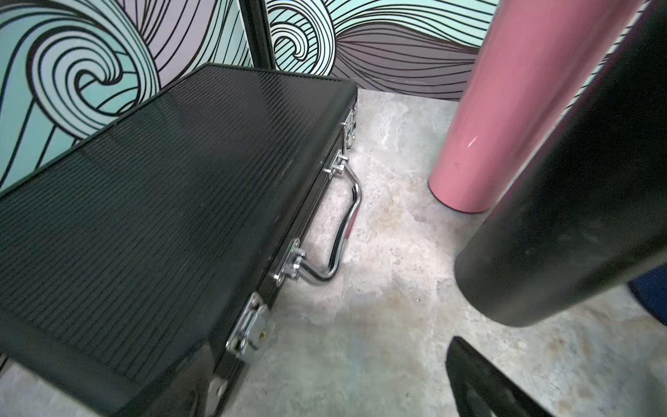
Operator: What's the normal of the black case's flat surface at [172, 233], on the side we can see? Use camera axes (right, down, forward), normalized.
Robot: (-0.01, -0.63, -0.77)
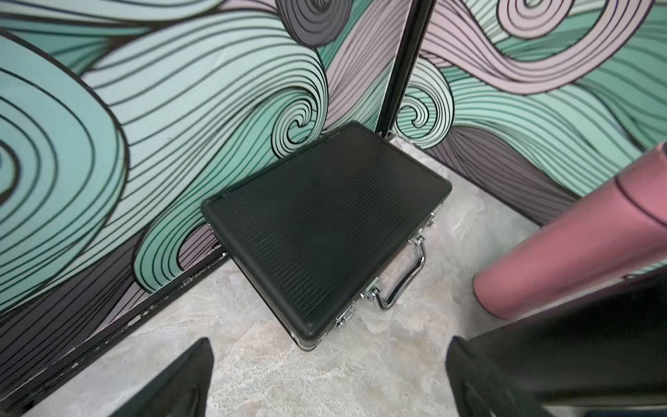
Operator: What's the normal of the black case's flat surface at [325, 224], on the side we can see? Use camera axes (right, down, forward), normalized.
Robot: (0.12, -0.61, -0.78)
